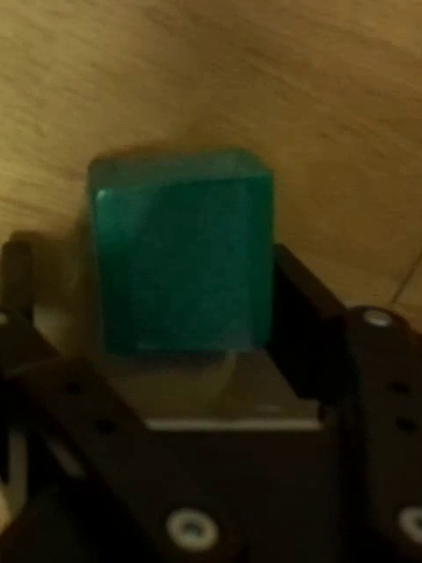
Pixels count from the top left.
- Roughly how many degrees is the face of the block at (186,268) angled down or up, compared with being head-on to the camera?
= Down by 18°
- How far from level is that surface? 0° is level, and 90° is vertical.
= 1°
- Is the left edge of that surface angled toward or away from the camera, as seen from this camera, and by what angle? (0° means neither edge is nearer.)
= Toward by 8°
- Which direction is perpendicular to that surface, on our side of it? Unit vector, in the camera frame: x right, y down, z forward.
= (0.16, 0.32, -0.93)
